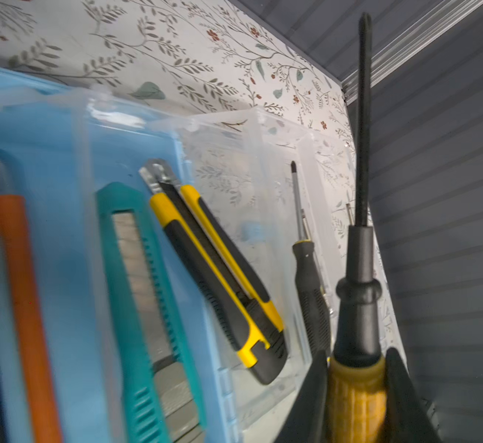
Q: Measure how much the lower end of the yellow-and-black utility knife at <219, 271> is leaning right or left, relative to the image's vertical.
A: Right by 32 deg.
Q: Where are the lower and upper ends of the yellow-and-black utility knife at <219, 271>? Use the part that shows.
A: <282, 371> and <149, 159>
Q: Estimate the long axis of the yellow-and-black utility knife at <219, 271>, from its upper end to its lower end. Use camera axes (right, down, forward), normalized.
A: [0.50, 0.86, -0.09]
